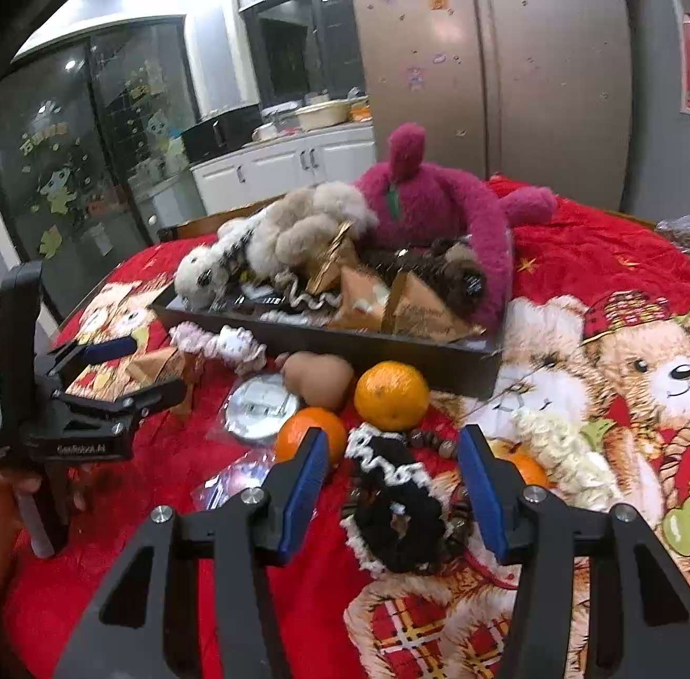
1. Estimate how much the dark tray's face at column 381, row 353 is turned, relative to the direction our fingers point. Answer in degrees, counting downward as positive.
29
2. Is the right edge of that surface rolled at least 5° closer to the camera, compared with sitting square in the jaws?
Yes
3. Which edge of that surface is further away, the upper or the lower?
Lower
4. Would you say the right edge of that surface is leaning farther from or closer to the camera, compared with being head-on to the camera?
Closer
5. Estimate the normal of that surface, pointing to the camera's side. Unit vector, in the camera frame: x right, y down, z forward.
x=-0.41, y=0.64, z=-0.65
